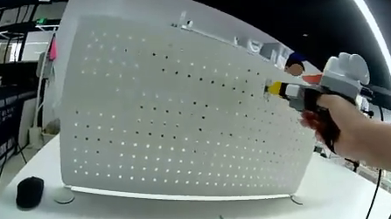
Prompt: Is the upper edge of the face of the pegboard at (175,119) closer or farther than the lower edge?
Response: Closer.

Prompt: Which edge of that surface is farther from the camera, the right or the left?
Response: Right.

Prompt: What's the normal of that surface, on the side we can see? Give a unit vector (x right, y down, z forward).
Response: x=0.29, y=0.16, z=-0.94

